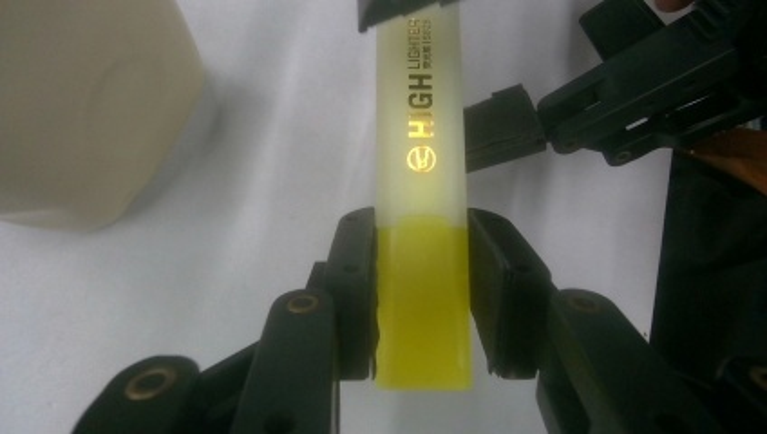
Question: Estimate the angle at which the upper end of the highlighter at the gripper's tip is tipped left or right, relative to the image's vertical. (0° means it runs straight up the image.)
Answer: 0°

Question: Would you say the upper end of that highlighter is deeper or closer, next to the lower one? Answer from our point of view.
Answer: deeper

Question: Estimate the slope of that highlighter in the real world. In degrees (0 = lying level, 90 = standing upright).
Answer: 0°

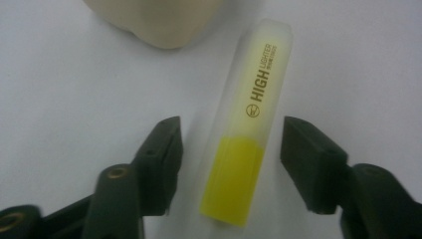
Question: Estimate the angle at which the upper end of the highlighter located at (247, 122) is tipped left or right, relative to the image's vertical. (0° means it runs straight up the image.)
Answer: 13° right

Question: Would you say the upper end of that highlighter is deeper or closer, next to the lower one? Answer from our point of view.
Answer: deeper

